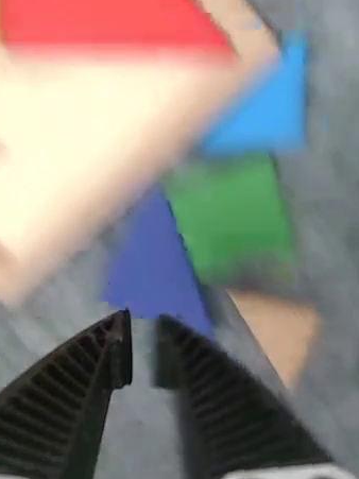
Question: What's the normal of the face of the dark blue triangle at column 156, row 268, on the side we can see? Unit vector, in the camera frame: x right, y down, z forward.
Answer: x=0.10, y=0.25, z=-0.96

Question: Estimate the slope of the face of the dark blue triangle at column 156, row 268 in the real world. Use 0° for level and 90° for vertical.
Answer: 3 deg

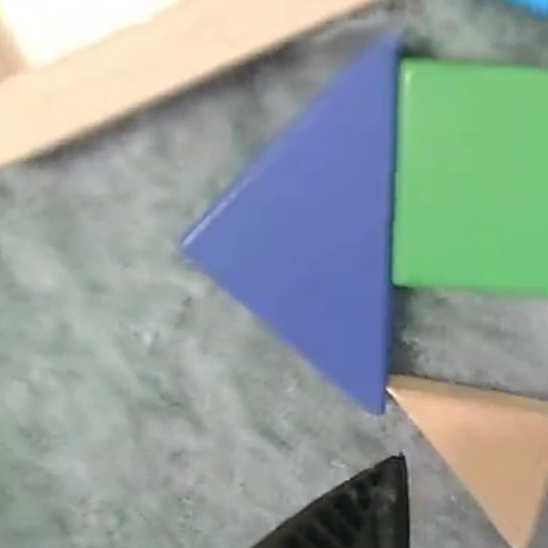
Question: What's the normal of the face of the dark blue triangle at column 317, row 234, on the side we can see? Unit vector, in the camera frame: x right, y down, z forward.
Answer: x=-0.15, y=0.30, z=-0.94

